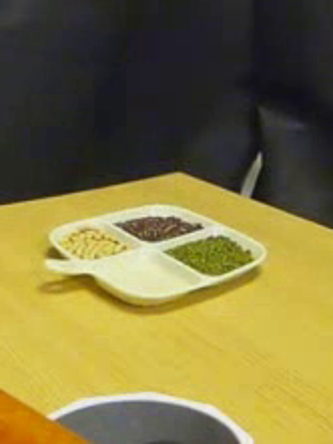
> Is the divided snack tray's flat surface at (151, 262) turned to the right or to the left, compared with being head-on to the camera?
To the right.
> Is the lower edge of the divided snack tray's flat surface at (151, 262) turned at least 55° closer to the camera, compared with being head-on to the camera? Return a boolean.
True
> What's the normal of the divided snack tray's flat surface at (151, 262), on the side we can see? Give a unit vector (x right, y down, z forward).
(0.09, -0.92, -0.37)
